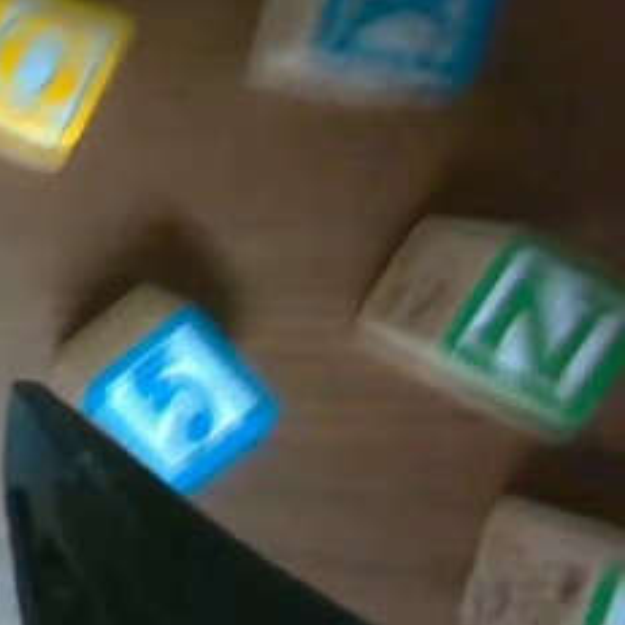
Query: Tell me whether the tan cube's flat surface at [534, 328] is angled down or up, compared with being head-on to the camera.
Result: Down
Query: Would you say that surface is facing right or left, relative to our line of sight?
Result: Right
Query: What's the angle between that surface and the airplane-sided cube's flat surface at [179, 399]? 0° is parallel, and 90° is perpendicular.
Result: 1°
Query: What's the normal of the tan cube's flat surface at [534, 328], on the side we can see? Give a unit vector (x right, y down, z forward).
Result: (0.41, 0.14, -0.90)
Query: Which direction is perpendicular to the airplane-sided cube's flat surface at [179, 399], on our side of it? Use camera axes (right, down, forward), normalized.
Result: (0.41, 0.15, -0.90)
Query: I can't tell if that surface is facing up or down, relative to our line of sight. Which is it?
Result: Down
